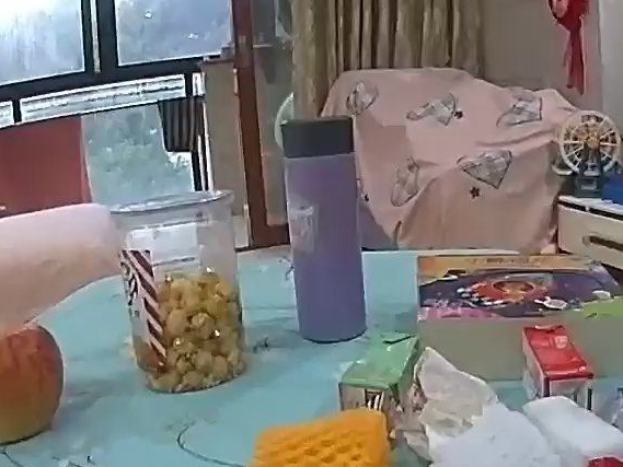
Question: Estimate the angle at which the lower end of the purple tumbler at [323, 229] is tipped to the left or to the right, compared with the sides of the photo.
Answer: to the right by 5°

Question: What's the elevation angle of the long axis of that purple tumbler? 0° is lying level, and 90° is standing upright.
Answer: 88°

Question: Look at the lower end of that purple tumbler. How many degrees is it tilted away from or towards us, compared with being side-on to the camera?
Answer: away from us by 12°

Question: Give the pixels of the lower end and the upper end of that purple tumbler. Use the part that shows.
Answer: [333, 341] and [314, 117]

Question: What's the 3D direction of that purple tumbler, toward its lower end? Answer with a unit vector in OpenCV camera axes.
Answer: x=0.09, y=0.97, z=0.21

